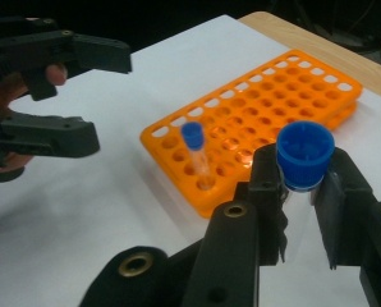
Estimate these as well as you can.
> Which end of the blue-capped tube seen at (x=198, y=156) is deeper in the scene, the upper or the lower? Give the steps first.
Ends: upper (x=189, y=122); lower (x=207, y=189)
Axis, lower to upper (right, down, forward): (-0.18, -0.60, -0.78)
Result: The lower end
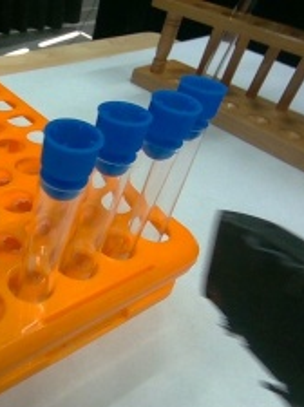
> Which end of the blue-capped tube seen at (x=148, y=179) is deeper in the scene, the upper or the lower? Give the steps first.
Ends: upper (x=182, y=93); lower (x=115, y=258)
Axis, lower to upper (right, down, forward): (0.30, -0.72, -0.62)
Result: The lower end
